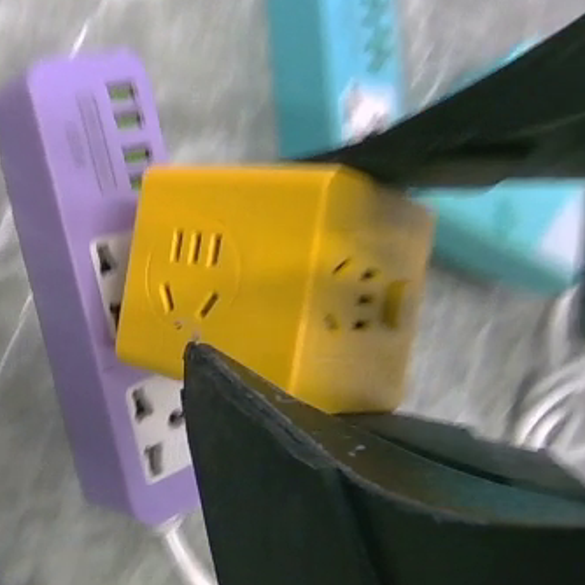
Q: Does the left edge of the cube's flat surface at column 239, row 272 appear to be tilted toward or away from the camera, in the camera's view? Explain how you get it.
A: Normal (right, down, forward): x=-0.48, y=-0.07, z=-0.87
Result: away
